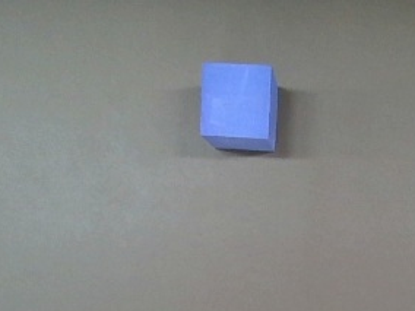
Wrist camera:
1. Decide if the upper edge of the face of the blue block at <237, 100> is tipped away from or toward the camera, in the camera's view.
away from the camera
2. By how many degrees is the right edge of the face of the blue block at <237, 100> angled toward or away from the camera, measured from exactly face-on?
8° toward the camera
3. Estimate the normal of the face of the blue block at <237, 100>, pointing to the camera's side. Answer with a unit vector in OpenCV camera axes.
(-0.18, -0.15, -0.97)
